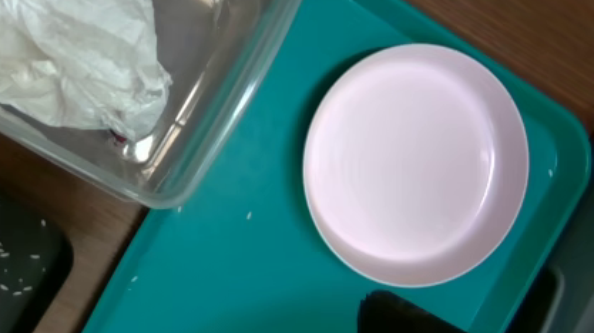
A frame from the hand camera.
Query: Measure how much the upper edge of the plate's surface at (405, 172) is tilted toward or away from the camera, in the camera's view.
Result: 6 degrees toward
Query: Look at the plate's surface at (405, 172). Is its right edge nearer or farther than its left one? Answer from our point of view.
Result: Farther
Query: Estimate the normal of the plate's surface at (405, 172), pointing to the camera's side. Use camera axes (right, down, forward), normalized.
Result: (0.42, 0.08, -0.90)
